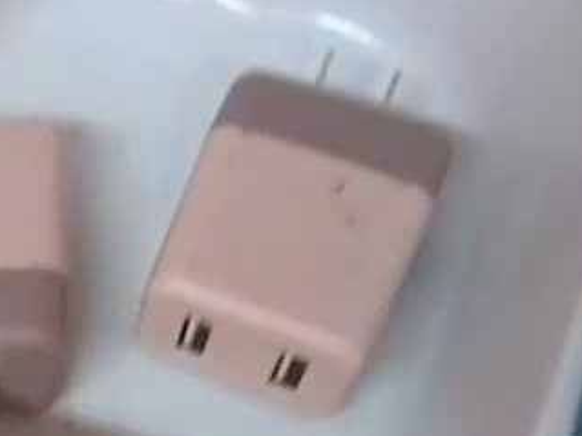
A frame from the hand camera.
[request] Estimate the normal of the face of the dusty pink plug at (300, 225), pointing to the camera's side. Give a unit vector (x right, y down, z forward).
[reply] x=0.21, y=-0.51, z=-0.84
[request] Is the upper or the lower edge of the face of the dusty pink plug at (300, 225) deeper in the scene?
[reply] Upper.
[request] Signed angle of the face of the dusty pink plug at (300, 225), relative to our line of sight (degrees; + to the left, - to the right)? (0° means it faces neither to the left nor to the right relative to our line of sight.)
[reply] -14
